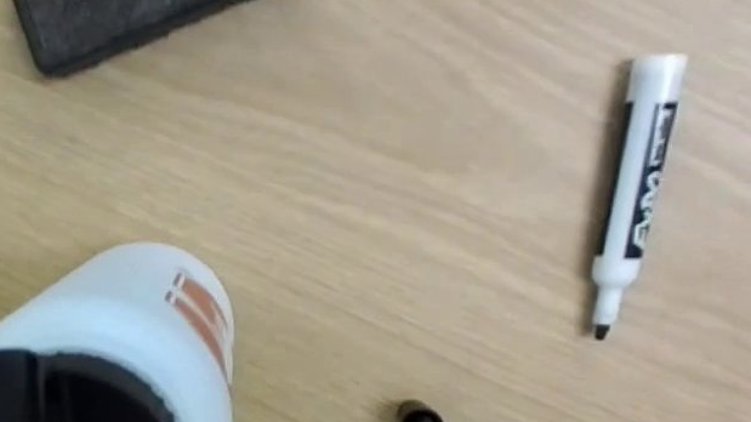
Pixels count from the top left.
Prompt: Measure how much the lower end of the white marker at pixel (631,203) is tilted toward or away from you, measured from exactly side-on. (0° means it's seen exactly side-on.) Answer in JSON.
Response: {"direction": "away", "degrees": 4}

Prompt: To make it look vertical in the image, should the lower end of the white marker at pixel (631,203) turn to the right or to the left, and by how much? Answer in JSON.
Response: {"turn": "right", "degrees": 12}

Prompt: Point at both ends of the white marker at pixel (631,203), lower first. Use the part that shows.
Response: (601,340) and (663,54)

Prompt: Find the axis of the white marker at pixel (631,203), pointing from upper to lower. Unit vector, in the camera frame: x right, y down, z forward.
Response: (-0.07, 0.99, 0.08)

